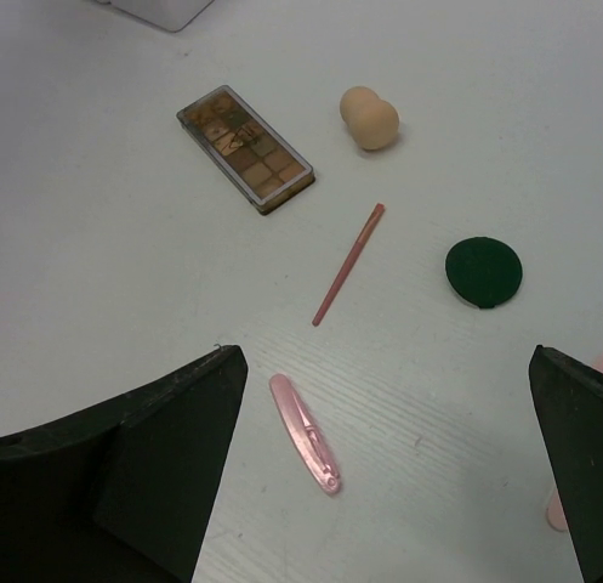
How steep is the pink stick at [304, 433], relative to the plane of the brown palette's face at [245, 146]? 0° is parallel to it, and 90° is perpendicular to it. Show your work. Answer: Ends: lower [337, 492]; upper [273, 376]
Axis, upper to lower (right, down, forward): (0.47, 0.76, -0.45)
Other normal: (-0.21, -0.40, -0.89)
Result: 0 deg.
